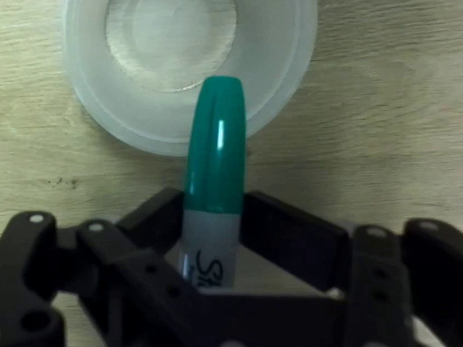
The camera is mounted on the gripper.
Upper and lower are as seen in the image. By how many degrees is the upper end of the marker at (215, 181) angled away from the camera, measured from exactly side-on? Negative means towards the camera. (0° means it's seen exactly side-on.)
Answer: 3
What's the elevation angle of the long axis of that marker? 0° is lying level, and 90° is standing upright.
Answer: 22 degrees
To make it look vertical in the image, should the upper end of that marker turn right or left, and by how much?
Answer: turn it left by 5 degrees
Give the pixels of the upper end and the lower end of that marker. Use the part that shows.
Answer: (224, 76) and (205, 288)
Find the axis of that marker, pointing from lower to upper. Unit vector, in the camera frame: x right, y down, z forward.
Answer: [0.08, -0.99, 0.07]
